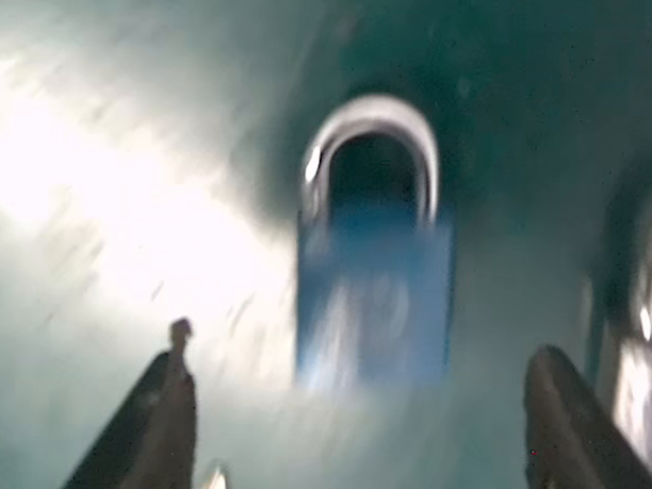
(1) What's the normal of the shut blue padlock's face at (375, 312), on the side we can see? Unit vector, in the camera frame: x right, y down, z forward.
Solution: x=-0.04, y=0.45, z=-0.89
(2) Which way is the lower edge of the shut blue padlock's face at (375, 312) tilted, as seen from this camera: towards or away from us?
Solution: away from us
